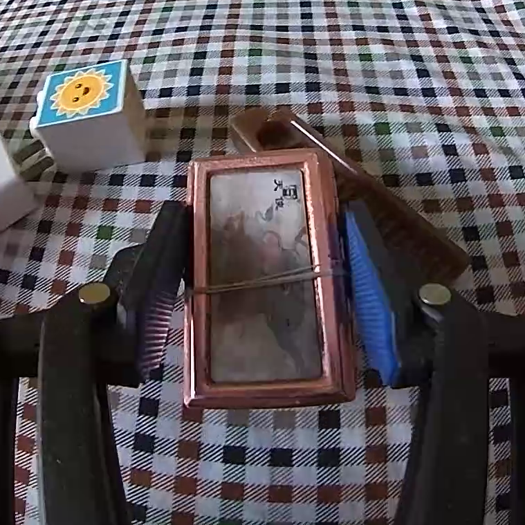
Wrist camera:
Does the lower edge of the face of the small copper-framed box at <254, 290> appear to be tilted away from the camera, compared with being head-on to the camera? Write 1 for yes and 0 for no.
0
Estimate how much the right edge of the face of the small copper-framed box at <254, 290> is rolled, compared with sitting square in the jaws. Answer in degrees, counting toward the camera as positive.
8
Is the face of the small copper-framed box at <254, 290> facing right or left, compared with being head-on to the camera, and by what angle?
9° left
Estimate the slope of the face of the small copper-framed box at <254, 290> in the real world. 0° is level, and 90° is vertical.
9°
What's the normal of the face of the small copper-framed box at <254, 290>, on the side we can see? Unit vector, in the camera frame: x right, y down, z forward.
x=-0.13, y=-0.24, z=-0.96
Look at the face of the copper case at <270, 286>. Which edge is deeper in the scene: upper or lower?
the upper edge
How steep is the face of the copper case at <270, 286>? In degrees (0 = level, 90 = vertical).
9°
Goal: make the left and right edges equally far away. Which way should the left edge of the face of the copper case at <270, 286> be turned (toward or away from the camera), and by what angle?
turn it 7° toward the camera
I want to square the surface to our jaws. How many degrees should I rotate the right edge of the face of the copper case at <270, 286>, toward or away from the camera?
turn it 8° away from the camera
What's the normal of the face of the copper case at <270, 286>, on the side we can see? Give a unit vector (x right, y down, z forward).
x=-0.13, y=-0.24, z=-0.96
